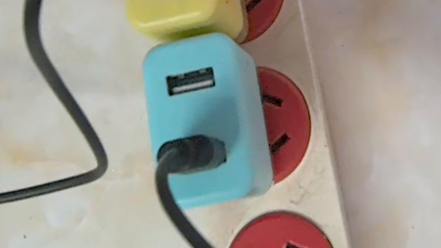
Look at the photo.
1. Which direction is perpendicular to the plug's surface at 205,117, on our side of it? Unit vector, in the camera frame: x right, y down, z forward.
[-0.22, -0.11, -0.97]
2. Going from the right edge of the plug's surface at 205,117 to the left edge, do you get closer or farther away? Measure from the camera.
farther away
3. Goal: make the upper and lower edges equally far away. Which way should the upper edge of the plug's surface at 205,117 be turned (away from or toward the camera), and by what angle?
turn it 7° toward the camera
